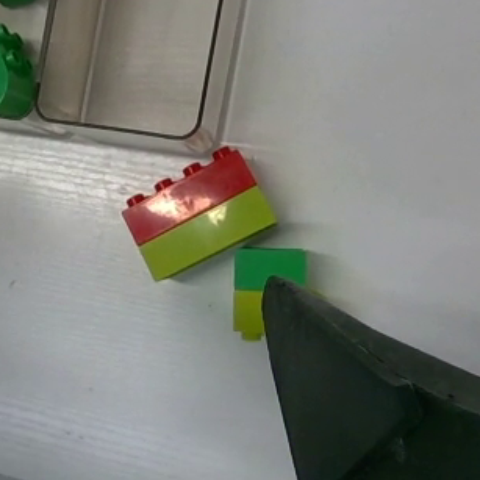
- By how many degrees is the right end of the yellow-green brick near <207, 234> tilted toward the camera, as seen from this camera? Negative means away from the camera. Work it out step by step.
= Ends: right <268, 202>; left <147, 266>
Axis, left to right (right, down, forward): (0.88, -0.46, -0.09)
Result: 8
